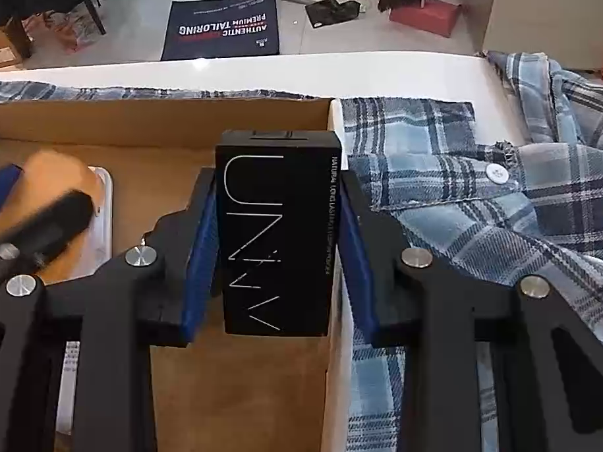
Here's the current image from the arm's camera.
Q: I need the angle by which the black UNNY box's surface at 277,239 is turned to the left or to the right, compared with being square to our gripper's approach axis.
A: To the left by 2 degrees
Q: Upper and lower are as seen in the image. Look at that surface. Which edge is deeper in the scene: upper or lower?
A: The lower edge
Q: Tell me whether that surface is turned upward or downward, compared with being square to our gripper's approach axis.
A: Upward
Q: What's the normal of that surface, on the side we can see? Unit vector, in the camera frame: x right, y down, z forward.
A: [0.03, 0.46, -0.89]
